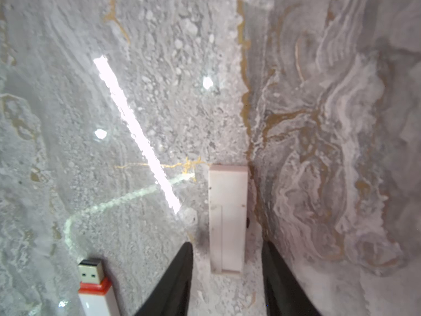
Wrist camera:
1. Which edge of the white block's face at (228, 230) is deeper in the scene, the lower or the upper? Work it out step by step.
Normal (right, down, forward): [-0.12, 0.39, -0.91]
Result: lower
